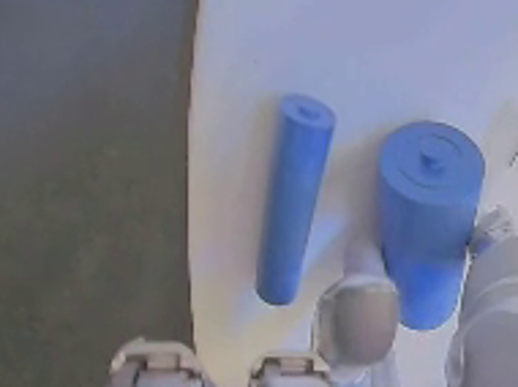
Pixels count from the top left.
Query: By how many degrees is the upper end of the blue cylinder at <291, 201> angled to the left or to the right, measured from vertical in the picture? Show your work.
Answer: Ends: upper <313, 98>; lower <274, 305>
Result: right by 11 degrees
